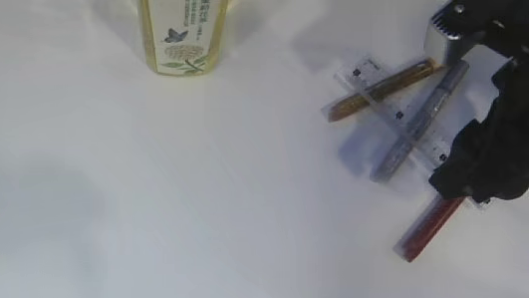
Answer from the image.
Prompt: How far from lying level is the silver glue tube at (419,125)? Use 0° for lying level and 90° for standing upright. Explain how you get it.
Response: Ends: upper (464,61); lower (377,182)
Axis, lower to upper (right, down, forward): (0.57, -0.77, 0.27)
Up: (0.19, -0.25, -0.95)
Result: 2°.

